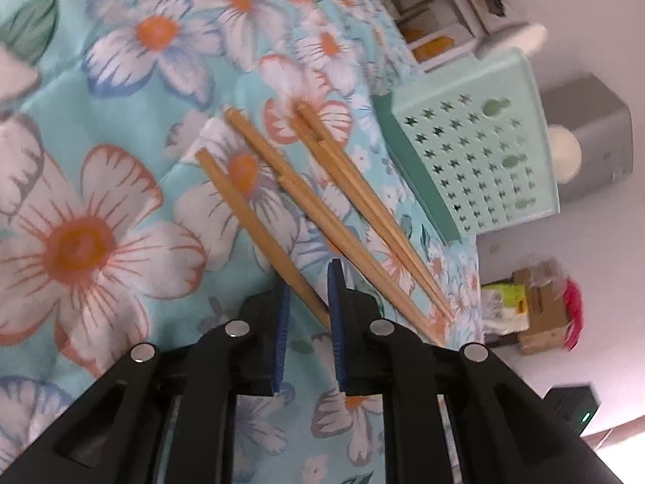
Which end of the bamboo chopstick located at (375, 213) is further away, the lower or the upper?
lower
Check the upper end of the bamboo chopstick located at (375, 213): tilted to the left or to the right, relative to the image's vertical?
left
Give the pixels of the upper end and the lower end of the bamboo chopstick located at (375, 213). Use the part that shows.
(291, 108) and (454, 319)
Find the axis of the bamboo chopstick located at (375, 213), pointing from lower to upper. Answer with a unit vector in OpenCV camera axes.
(-0.58, -0.58, -0.57)
